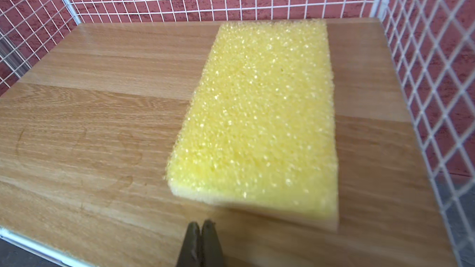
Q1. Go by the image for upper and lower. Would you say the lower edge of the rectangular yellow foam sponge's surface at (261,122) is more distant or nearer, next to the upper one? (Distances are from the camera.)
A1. Nearer

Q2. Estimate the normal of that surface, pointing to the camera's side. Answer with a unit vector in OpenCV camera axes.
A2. x=-0.04, y=-0.57, z=-0.82

